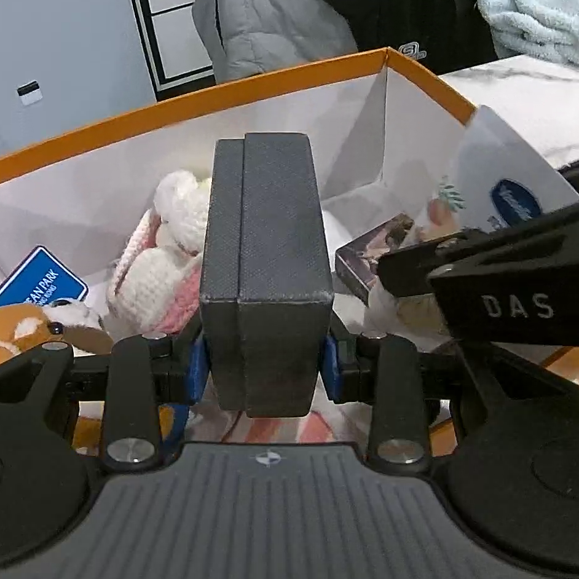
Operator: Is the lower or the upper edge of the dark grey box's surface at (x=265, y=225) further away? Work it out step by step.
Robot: Normal (right, down, forward): x=0.01, y=-0.58, z=-0.81
Result: Upper
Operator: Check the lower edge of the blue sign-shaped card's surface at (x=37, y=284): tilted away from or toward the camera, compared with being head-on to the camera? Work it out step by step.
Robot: Normal (right, down, forward): x=0.71, y=-0.51, z=-0.48
Result: Toward
